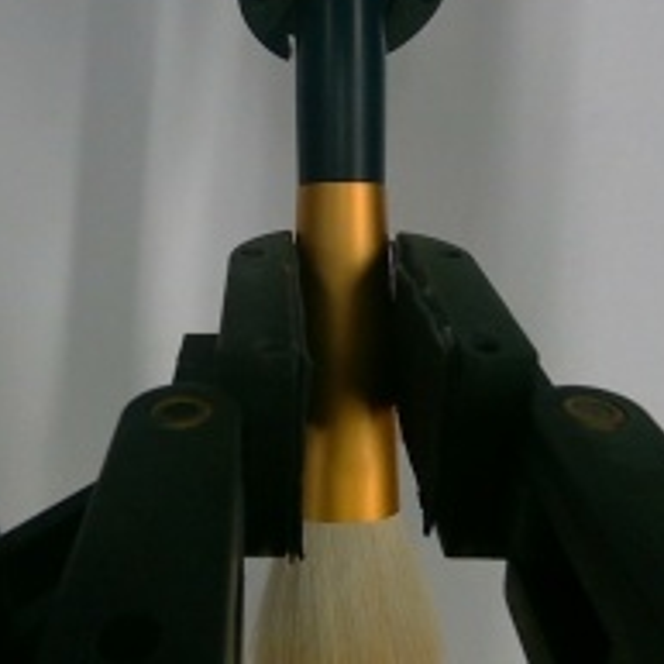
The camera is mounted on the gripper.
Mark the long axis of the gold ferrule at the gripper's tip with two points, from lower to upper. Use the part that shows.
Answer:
[350, 521] and [343, 182]
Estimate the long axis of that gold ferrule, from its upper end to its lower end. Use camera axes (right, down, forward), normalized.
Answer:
x=0.02, y=0.99, z=0.13
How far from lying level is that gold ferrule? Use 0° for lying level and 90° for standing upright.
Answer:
1°.
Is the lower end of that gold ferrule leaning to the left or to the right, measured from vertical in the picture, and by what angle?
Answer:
1° right.
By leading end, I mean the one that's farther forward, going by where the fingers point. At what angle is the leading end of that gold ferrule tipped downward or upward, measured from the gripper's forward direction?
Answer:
73° up.
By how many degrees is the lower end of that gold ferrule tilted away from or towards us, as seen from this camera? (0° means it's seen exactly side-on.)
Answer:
9° away.
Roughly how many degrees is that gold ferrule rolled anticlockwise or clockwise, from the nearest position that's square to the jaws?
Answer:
2° anticlockwise.
